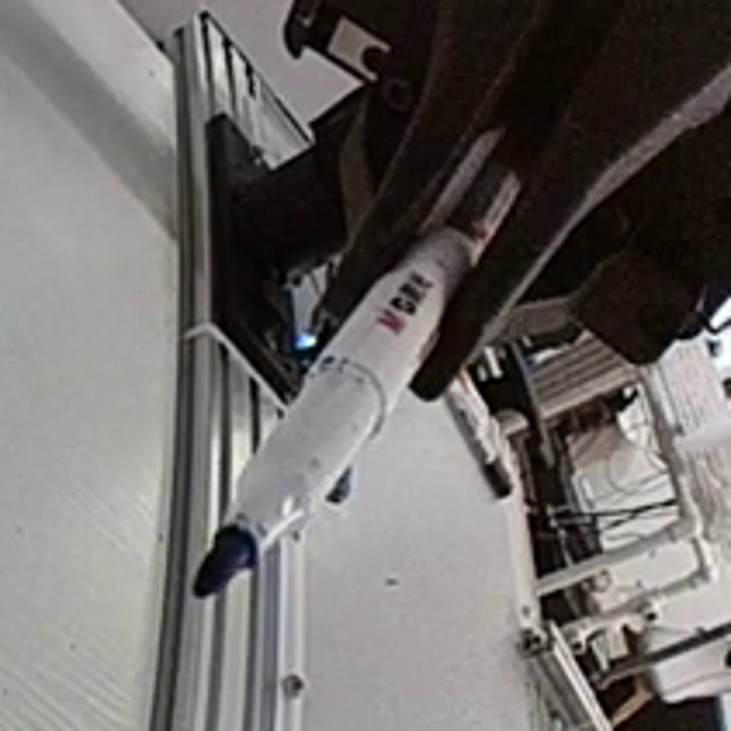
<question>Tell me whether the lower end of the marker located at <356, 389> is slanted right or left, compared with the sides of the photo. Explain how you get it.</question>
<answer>Ends: lower <196, 594>; upper <500, 170>
Result: Left.</answer>
